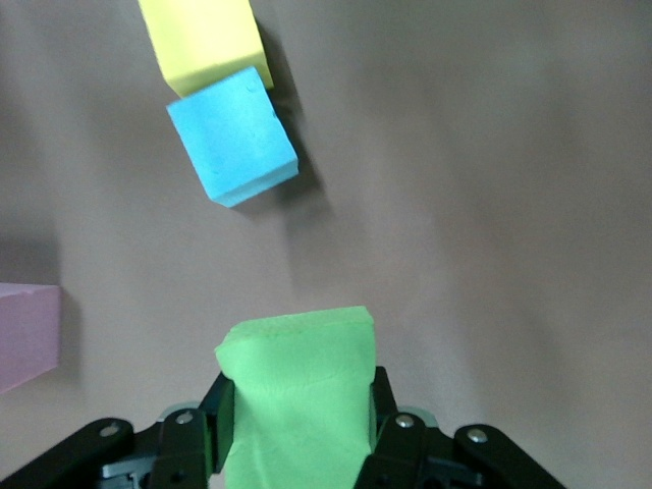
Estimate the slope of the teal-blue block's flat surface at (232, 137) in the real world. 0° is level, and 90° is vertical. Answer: 0°
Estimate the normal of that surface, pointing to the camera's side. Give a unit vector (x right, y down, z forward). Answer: x=0.04, y=0.01, z=-1.00
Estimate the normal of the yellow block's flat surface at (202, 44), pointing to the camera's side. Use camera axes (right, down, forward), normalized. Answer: x=0.04, y=0.03, z=-1.00
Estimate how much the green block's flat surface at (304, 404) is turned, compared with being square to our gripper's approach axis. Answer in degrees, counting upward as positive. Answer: 9
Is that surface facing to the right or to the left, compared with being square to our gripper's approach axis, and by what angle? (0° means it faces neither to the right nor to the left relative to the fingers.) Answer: 3° right
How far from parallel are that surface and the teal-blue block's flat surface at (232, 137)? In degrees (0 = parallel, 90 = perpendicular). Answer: 6°
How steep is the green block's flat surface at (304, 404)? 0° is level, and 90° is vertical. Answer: 6°
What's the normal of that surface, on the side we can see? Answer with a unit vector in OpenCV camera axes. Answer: x=0.04, y=-0.08, z=-1.00
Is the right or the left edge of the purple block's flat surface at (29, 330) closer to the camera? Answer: left
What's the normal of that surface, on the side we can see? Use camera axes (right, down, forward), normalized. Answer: x=1.00, y=0.06, z=0.01
